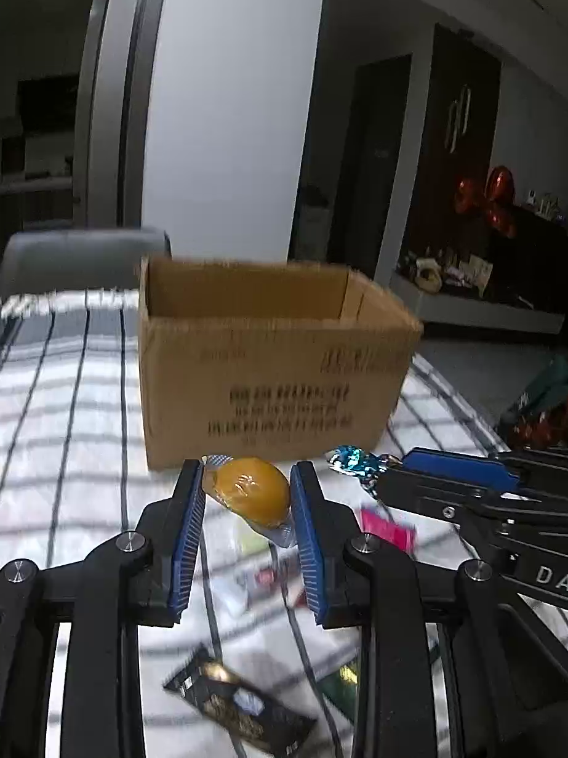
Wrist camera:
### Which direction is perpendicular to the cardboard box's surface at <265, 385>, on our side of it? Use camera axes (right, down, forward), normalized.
x=0.28, y=0.59, z=-0.76

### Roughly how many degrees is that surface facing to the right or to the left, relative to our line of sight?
to the right by 17°

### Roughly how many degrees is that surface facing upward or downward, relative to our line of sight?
downward by 38°

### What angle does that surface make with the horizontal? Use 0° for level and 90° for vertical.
88°

